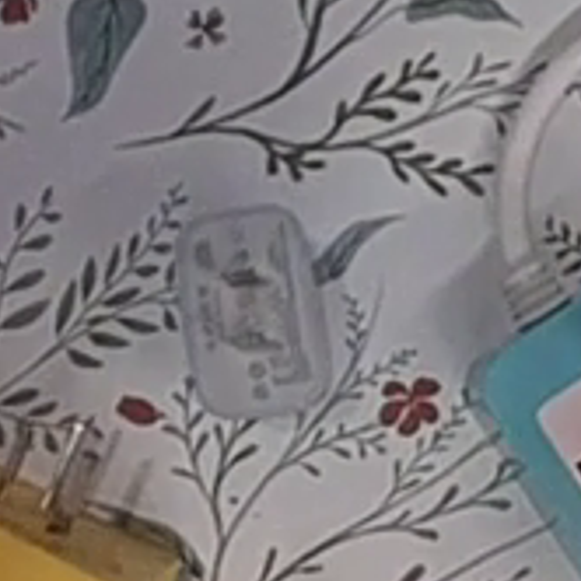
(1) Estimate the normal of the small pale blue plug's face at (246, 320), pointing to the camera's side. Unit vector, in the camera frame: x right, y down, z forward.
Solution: [-0.04, -0.10, -0.99]
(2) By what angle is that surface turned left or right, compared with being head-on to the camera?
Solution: Left by 4 degrees.
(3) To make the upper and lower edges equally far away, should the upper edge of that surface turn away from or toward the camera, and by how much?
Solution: Turn it toward the camera by 4 degrees.
